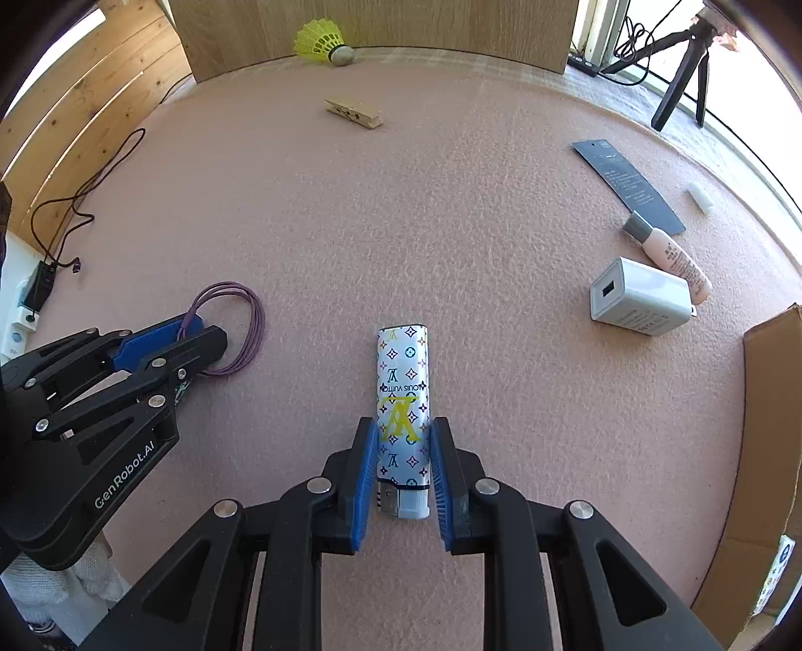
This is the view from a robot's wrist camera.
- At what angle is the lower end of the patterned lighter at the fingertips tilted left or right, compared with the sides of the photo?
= Right by 1°.
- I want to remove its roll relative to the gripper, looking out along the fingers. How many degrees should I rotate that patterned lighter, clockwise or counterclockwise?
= Turn it clockwise by 2°.
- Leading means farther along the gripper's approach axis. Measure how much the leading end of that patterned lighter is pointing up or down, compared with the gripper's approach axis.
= Up by 56°.
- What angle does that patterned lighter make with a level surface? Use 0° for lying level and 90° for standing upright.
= 4°.
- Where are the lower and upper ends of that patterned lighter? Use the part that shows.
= x=404, y=518 and x=400, y=324
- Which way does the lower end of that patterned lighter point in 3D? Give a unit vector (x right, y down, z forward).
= (0.02, 0.92, -0.39)
